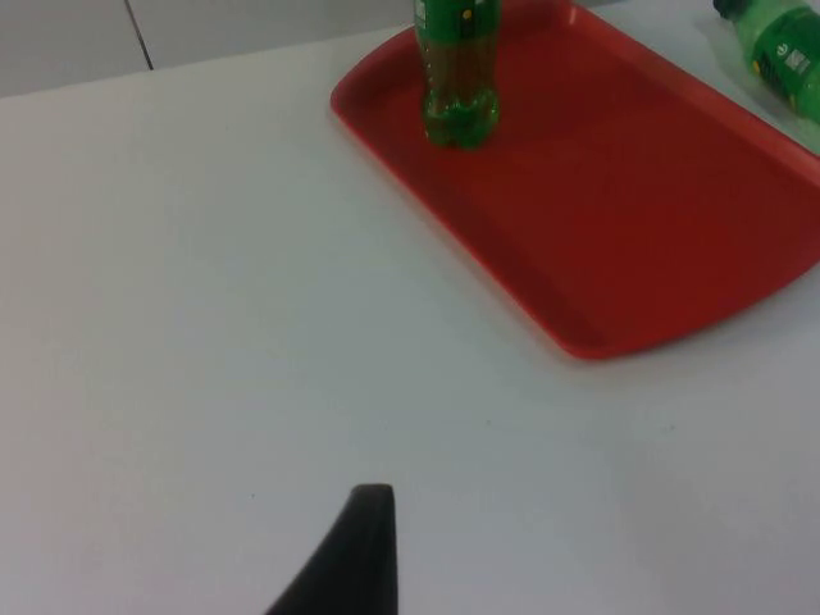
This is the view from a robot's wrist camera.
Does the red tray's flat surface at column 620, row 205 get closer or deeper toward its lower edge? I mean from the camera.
closer
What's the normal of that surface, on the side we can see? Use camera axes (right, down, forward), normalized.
x=-0.06, y=-0.64, z=-0.76
